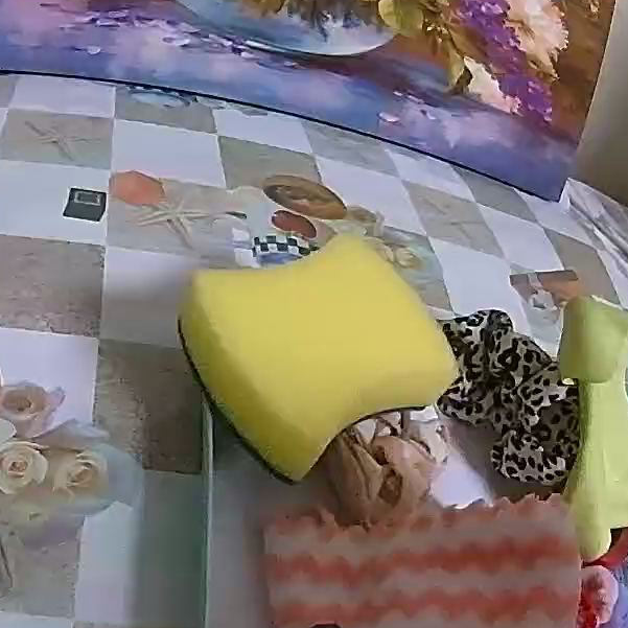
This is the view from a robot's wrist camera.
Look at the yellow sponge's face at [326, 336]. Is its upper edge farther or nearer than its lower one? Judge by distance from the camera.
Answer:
farther
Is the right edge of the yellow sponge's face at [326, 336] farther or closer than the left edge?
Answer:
farther
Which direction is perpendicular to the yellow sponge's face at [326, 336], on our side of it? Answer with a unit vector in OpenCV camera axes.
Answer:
(0.43, -0.58, -0.70)
